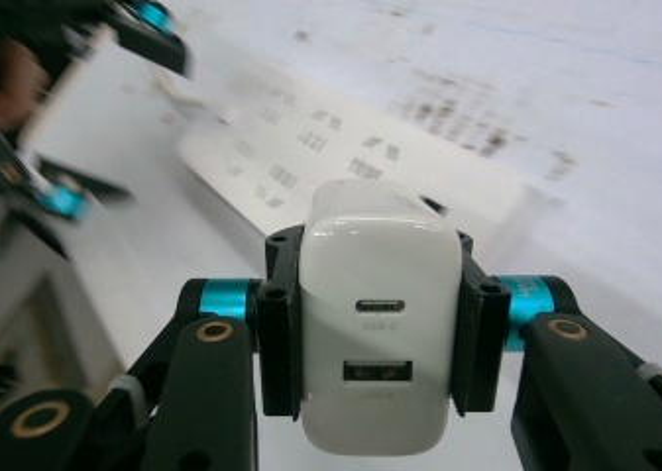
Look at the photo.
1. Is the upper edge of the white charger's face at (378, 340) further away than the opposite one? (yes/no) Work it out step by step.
Normal (right, down, forward): x=0.01, y=0.24, z=-0.97
Result: no
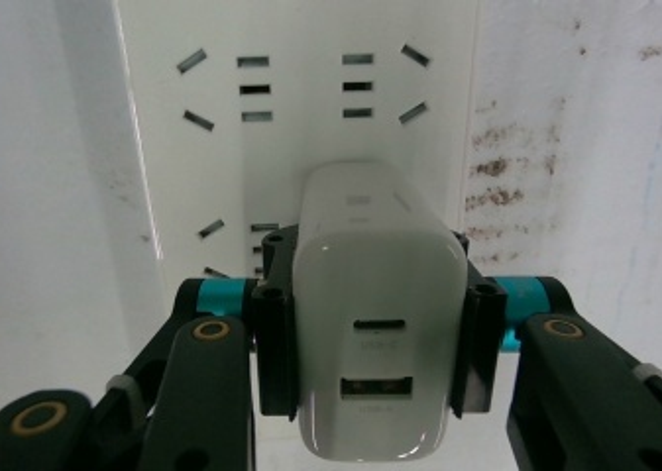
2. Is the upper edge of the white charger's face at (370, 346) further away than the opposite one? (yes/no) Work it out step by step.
Normal (right, down, forward): x=0.05, y=0.36, z=-0.93
Result: no
